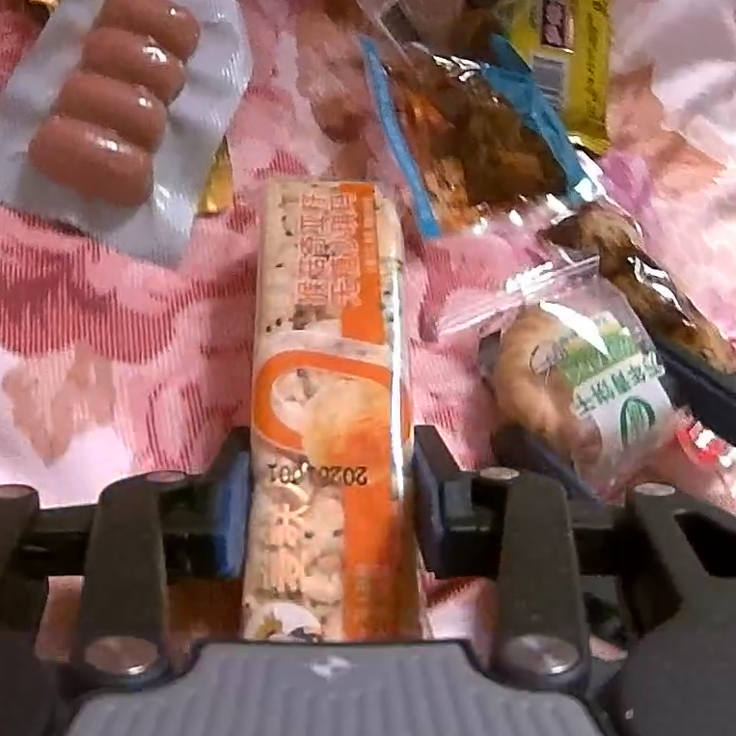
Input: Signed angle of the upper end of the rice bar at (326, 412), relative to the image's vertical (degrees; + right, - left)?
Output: 0
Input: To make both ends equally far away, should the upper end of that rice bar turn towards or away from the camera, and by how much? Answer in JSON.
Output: {"turn": "towards", "degrees": 30}
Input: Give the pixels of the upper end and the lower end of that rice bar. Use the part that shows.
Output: (328, 180) and (326, 642)
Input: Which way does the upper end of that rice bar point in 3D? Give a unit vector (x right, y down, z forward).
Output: [-0.03, -0.86, 0.50]
